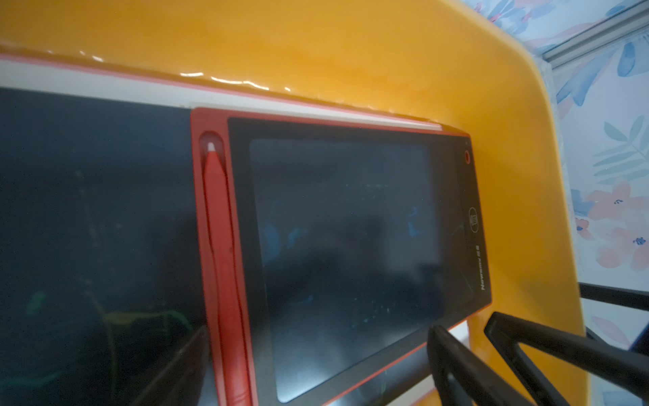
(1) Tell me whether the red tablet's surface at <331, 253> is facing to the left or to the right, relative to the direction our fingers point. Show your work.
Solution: Normal (right, down, forward): x=0.50, y=-0.12, z=-0.86
Fingers: x=-0.02, y=-0.44, z=0.90
Result: right
